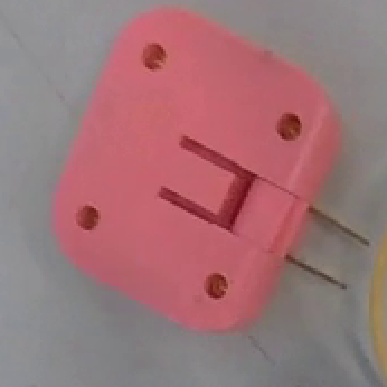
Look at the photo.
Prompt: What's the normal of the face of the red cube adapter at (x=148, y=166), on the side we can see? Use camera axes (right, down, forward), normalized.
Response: x=-0.32, y=-0.13, z=-0.94

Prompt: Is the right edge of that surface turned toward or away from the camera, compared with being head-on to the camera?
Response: toward

